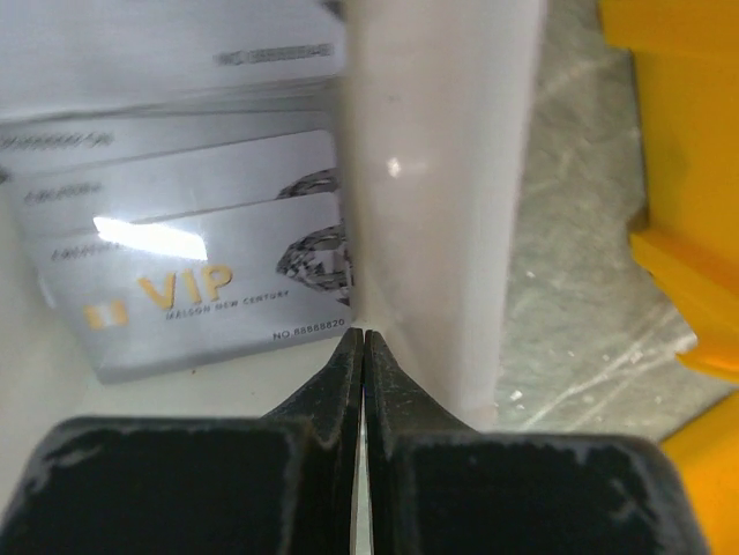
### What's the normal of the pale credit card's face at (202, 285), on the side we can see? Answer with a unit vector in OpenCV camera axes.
[0.28, 0.43, -0.86]

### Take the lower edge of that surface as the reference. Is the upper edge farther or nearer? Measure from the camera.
Nearer.

